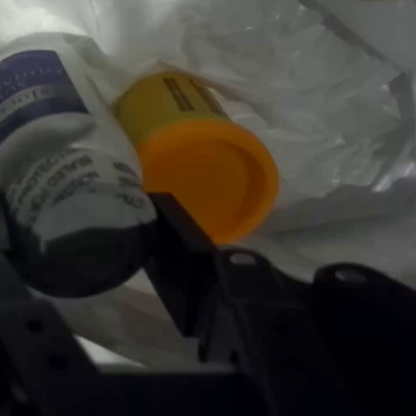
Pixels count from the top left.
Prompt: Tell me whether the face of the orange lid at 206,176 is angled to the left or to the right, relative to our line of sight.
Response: Right

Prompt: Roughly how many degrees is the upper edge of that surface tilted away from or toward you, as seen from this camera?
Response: 34 degrees toward

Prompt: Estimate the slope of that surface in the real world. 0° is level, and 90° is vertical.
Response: 4 degrees

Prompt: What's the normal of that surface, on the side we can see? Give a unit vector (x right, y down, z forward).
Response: (0.27, 0.58, -0.77)

